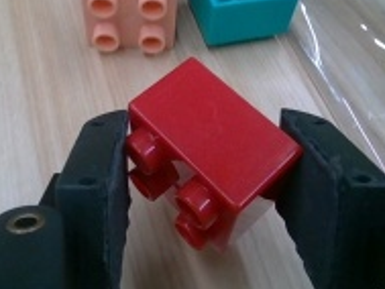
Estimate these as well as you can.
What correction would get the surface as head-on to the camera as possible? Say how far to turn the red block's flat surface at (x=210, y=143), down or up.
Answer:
turn it down by 27°
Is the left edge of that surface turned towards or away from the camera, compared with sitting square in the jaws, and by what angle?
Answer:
0°
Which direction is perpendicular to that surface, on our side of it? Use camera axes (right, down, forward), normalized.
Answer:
x=0.05, y=-0.45, z=-0.89
